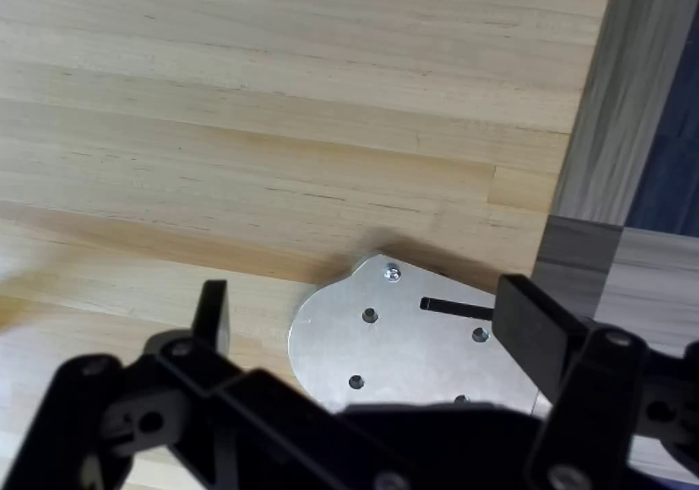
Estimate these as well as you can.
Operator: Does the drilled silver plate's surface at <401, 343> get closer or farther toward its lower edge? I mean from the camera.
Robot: Farther
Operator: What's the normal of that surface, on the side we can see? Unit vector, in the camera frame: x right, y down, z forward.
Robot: x=0.04, y=0.26, z=-0.97
